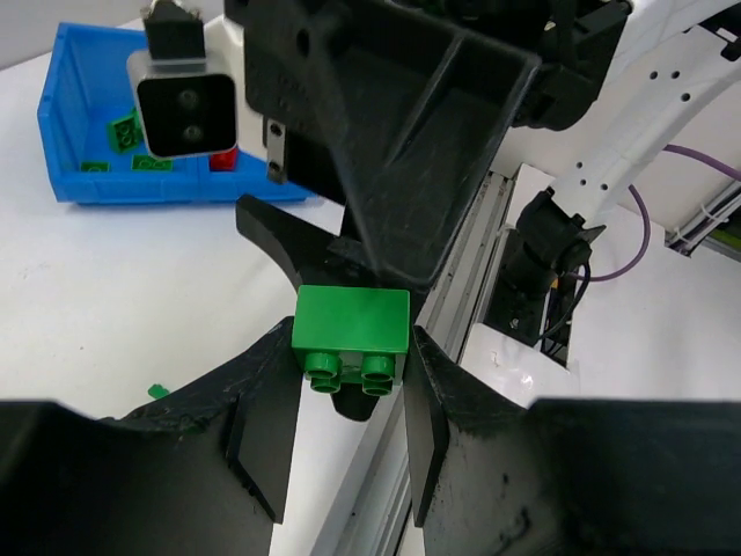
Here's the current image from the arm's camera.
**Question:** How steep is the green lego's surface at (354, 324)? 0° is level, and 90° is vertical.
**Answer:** 18 deg

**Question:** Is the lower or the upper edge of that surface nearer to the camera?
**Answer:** The lower edge

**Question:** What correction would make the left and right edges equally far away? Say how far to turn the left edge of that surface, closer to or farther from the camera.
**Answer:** Turn it closer to the camera by 4 deg

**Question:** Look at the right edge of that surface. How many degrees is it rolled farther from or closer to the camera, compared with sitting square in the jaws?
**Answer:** Closer to the camera by 2 deg

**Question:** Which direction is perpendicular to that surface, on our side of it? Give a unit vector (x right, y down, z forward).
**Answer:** (-0.04, -0.52, -0.85)

